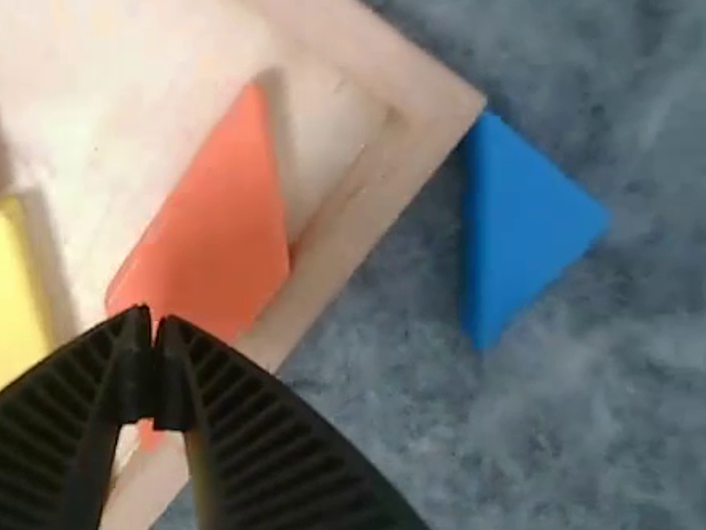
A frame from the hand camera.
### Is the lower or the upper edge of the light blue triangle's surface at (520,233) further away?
Lower

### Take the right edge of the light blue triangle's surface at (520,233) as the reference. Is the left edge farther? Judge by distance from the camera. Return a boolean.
False

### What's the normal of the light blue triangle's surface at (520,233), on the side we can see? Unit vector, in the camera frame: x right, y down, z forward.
[0.22, 0.38, -0.90]

